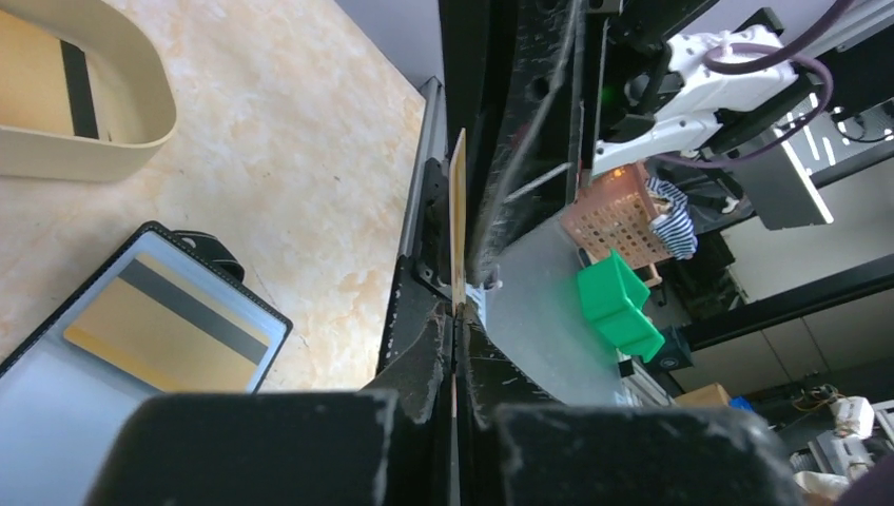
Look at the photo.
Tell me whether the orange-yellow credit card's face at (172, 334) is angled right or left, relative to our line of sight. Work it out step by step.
Normal (right, down, forward): (0.75, -0.36, -0.56)
Result: right

